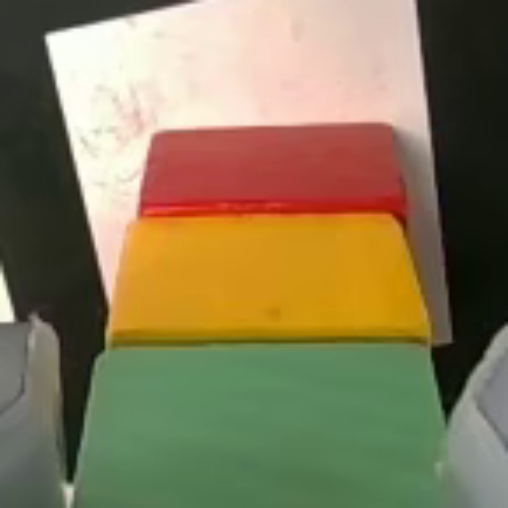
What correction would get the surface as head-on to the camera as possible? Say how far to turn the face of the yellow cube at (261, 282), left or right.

turn it 3 deg right

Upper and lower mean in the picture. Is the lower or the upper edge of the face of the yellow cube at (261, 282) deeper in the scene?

upper

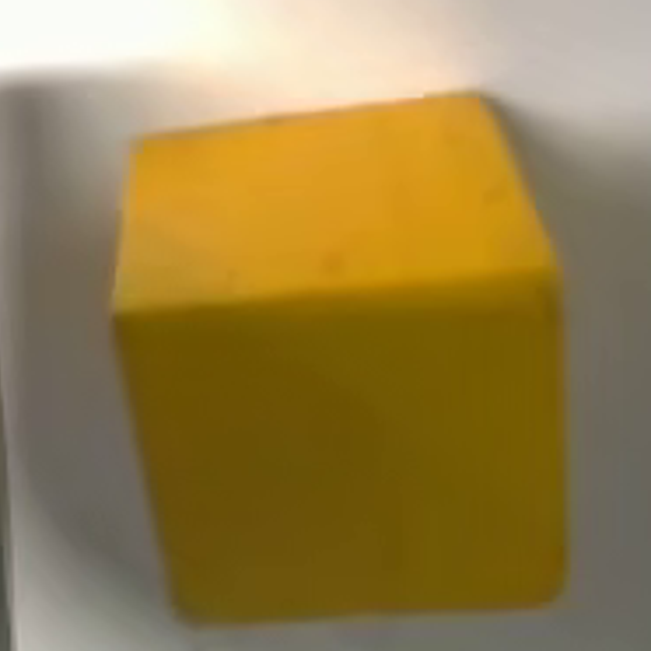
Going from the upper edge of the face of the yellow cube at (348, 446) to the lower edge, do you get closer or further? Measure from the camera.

further

